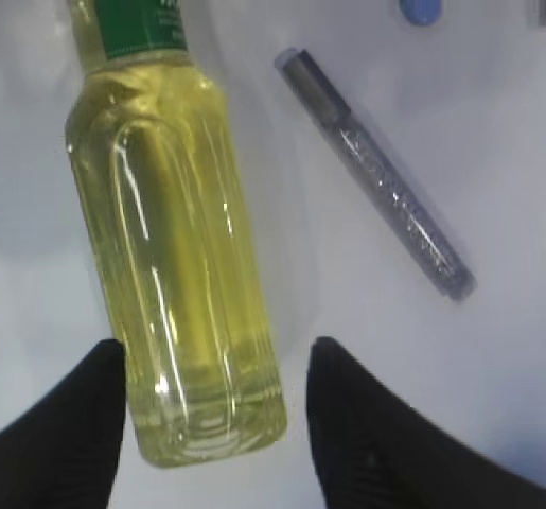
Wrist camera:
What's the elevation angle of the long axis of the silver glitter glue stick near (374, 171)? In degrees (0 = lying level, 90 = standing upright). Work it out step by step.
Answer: Ends: upper (286, 49); lower (466, 297)
Axis, lower to upper (right, down, forward): (-0.59, -0.78, -0.22)
Up: (0.12, 0.18, -0.98)
Result: 0 degrees
